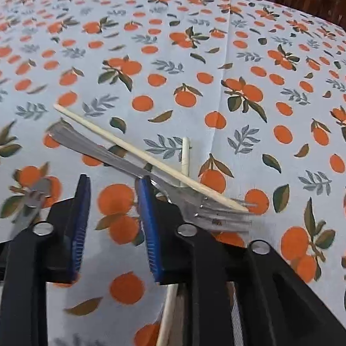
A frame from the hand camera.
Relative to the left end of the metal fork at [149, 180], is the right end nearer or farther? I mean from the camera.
Nearer
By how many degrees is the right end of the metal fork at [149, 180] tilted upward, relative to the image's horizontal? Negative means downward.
-29
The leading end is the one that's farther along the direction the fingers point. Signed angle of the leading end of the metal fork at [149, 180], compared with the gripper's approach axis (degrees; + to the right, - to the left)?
-55
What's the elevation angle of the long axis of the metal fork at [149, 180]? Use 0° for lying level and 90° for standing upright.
0 degrees
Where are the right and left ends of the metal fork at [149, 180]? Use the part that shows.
[247, 231] and [51, 124]
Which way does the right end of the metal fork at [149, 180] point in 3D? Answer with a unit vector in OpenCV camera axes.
x=0.87, y=0.45, z=-0.19
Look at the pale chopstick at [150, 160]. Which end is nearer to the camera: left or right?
Right
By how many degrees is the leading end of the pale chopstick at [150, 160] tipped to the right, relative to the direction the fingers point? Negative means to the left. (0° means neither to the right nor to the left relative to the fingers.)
-52
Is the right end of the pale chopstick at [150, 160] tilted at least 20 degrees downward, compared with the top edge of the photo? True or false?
True
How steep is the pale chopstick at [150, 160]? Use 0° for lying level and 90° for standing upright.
1 degree
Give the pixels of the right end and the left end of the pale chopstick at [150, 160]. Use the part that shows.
[246, 213] and [53, 104]
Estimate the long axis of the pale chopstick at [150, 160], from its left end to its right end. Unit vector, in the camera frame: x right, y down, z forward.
x=0.85, y=0.48, z=-0.21
